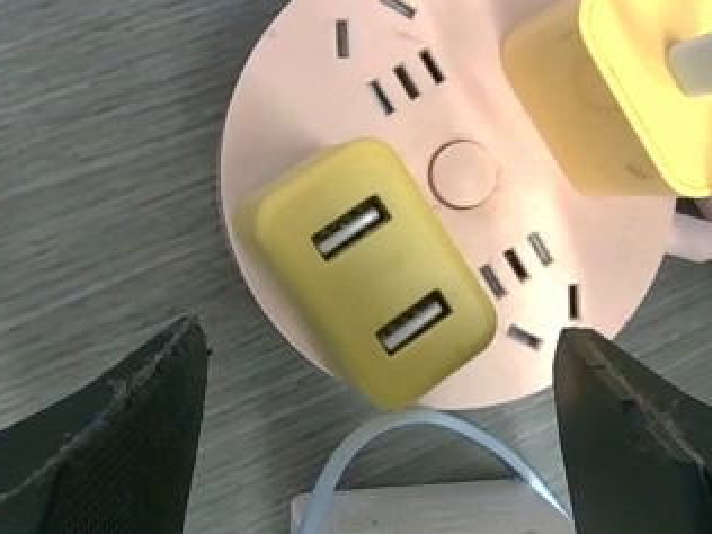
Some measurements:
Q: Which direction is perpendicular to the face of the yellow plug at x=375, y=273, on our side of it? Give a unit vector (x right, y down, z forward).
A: (0.10, 0.09, -0.99)
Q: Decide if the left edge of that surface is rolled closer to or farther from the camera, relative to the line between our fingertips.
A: Closer to the camera.
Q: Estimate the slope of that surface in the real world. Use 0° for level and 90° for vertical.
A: 3 deg.
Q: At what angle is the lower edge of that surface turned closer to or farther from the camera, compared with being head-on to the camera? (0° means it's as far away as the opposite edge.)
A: 6 deg farther from the camera.
